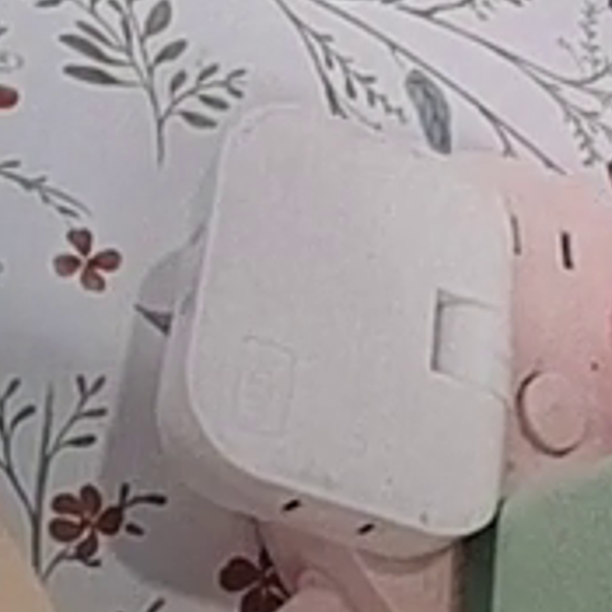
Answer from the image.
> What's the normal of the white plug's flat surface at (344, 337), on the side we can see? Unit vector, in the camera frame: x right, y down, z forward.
x=0.39, y=-0.38, z=-0.84
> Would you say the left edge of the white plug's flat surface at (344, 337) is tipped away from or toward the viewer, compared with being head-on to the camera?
Toward the viewer
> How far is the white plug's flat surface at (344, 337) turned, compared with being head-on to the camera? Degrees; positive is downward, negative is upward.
-23
